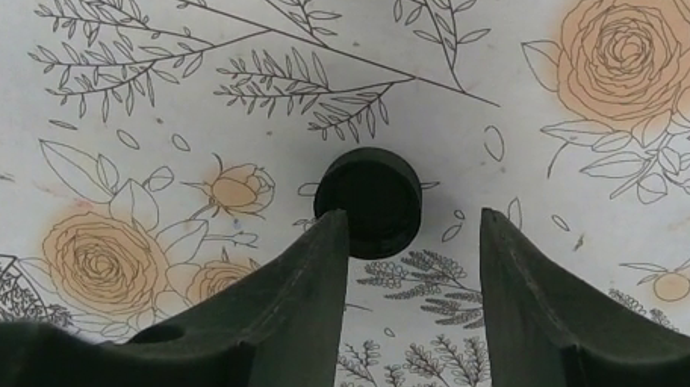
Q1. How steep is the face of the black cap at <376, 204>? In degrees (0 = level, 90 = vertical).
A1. 6 deg

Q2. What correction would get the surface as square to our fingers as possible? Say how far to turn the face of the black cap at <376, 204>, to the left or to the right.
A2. turn it 4 deg to the right

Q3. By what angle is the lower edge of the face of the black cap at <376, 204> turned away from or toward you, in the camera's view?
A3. 24 deg away from me

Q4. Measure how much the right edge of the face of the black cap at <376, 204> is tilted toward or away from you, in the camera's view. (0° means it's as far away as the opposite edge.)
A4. 8 deg toward me

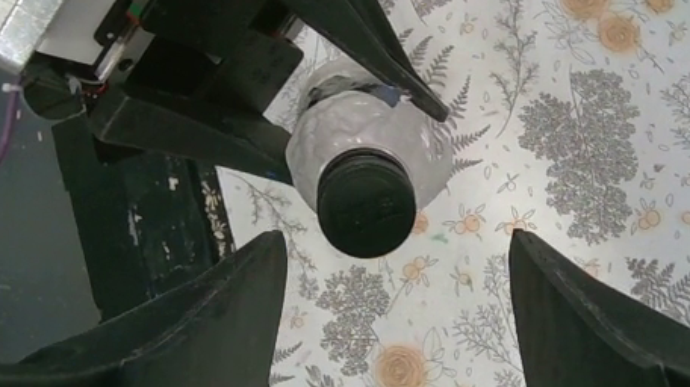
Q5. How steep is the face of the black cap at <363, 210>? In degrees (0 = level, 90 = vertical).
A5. 23 deg

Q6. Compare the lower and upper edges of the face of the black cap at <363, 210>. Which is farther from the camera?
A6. the lower edge

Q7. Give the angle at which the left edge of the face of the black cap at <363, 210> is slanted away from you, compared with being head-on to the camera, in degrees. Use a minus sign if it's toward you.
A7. -4

